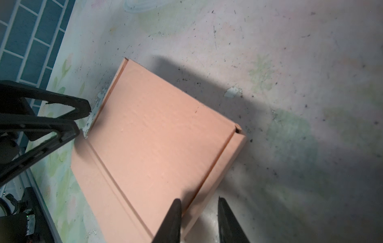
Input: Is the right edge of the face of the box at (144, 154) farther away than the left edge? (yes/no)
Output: No.
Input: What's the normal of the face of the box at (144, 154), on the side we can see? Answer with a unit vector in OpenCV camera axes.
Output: [-0.48, -0.22, -0.85]
